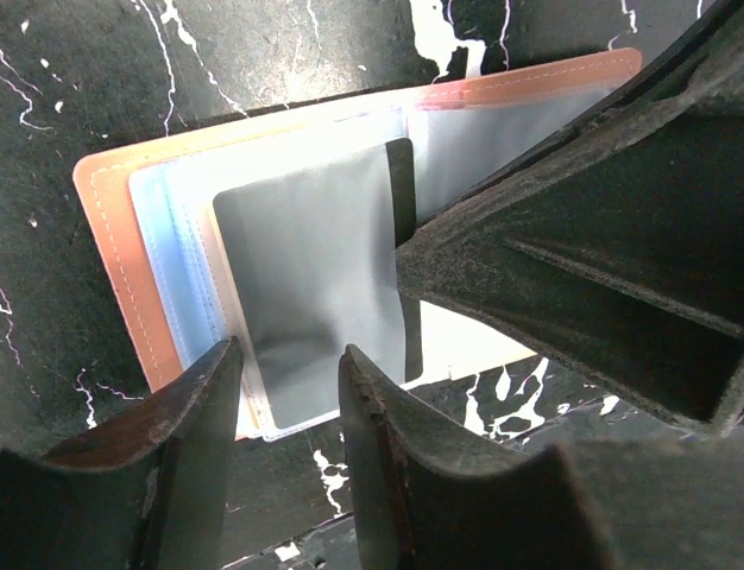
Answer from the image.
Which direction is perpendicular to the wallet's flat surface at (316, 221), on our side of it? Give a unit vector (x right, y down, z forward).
x=0.43, y=0.41, z=-0.80

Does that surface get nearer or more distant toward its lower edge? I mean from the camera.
more distant

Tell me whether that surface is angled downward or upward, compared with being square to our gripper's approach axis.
upward

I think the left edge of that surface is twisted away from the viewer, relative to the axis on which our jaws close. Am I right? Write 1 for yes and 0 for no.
0

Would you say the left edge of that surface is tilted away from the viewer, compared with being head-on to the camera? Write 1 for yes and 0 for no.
0

